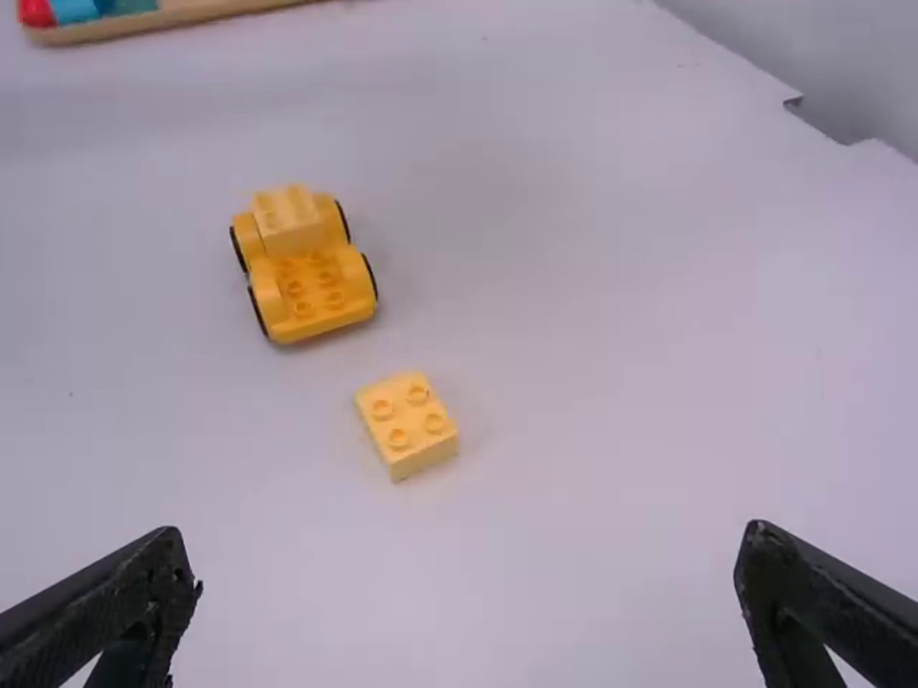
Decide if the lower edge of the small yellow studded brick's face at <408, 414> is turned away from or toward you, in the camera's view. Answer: Toward.
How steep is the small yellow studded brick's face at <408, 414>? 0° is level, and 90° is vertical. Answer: 5°.
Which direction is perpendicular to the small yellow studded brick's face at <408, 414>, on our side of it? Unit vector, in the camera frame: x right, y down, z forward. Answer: [0.11, -0.57, -0.82]
